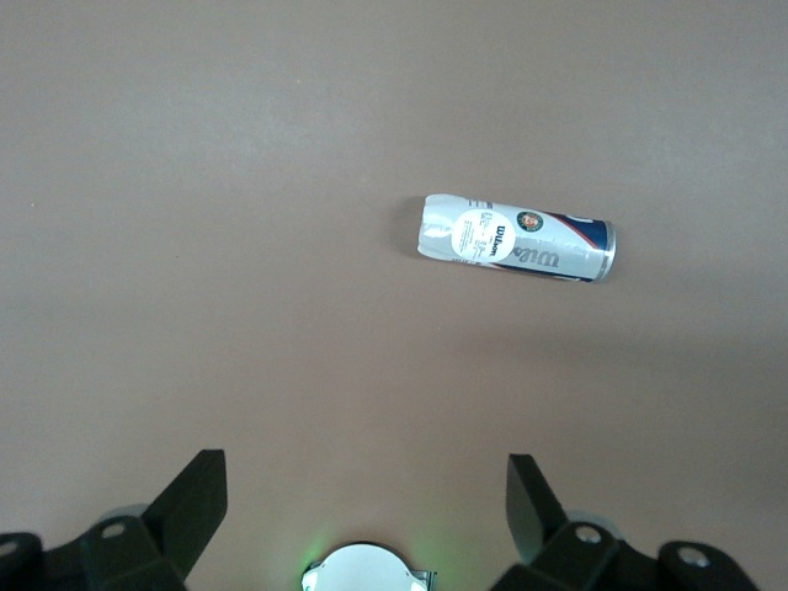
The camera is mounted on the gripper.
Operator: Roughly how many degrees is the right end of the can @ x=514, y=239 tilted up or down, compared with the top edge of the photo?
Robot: Down by 10 degrees
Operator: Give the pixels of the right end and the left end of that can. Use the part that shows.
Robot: x=614, y=257 and x=421, y=222
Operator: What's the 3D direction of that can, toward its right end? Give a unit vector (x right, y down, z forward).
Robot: [0.98, 0.18, -0.01]
